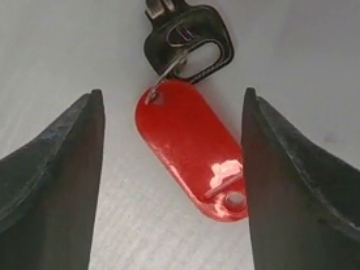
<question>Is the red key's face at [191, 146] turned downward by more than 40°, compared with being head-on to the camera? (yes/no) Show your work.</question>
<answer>Normal (right, down, forward): x=-0.10, y=0.29, z=-0.95
Result: no</answer>
